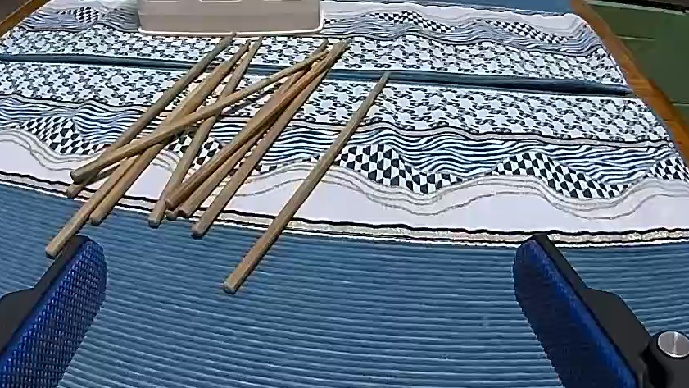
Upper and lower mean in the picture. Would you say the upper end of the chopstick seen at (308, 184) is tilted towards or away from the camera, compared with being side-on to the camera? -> Away from the camera.
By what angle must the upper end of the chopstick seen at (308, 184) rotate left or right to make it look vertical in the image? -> Turn it 37° left.
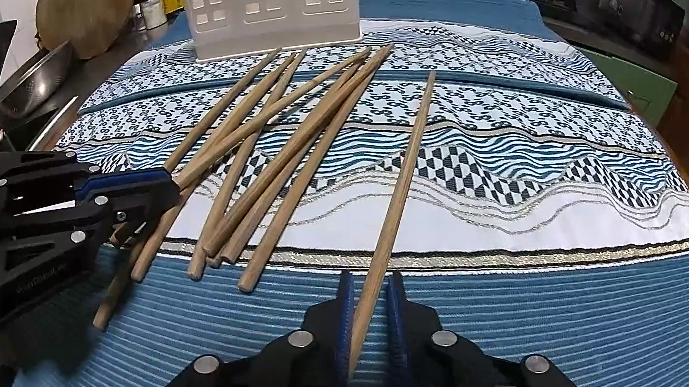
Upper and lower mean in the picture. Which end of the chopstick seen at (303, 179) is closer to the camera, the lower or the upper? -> The lower end.
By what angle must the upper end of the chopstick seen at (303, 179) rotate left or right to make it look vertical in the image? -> Turn it 30° left.
